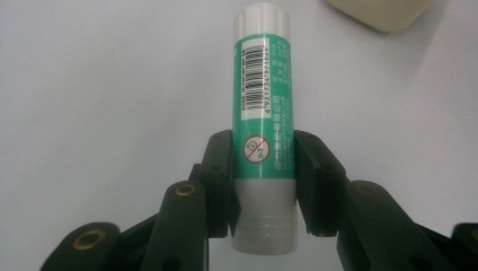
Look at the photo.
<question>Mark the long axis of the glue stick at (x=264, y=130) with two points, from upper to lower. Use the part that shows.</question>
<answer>(x=261, y=3) and (x=267, y=254)</answer>
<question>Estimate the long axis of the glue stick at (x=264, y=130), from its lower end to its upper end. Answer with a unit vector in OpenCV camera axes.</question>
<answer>[0.00, -0.97, 0.24]</answer>
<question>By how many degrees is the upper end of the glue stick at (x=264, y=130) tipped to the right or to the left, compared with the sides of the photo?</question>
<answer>1 deg to the left</answer>
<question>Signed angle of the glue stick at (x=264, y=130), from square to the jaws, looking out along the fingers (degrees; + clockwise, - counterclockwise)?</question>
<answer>0</answer>
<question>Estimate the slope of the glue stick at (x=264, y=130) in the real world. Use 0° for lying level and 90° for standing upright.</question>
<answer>5 deg</answer>
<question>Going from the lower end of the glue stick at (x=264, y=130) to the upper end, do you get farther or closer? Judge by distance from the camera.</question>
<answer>Farther</answer>
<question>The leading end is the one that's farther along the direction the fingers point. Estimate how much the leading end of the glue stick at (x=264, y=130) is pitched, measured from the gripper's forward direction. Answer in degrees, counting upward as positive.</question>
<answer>59</answer>
